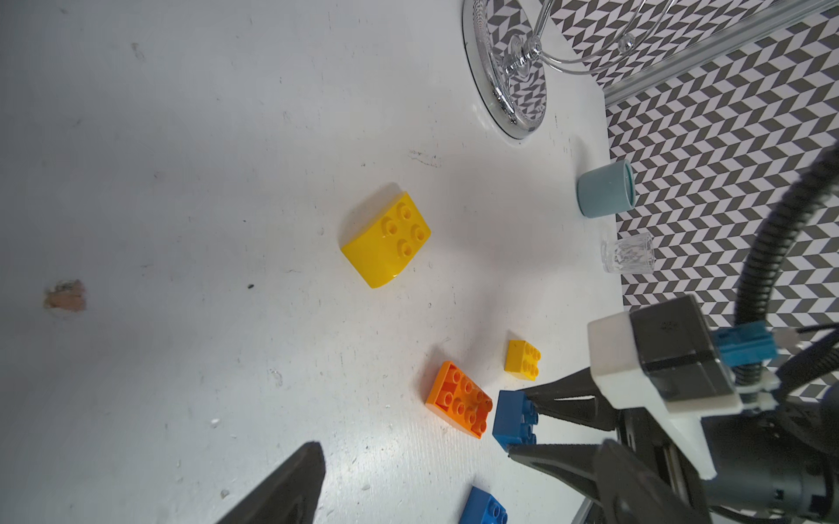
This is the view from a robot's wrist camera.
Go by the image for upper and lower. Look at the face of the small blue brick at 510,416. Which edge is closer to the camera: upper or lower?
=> lower
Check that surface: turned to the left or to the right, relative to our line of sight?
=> left
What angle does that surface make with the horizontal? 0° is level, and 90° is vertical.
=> 82°
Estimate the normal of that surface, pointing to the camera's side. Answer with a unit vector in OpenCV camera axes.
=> (-0.56, -0.58, -0.59)
